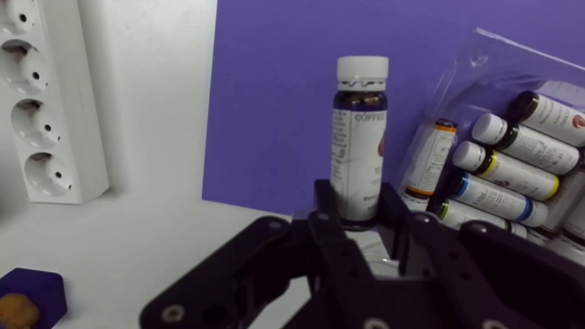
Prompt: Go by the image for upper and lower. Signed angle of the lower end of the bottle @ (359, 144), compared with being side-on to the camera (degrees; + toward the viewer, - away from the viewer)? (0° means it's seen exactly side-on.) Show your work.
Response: Ends: lower (355, 230); upper (364, 56)
Axis, upper to lower (right, down, forward): (0.01, 0.96, 0.27)
Result: -13

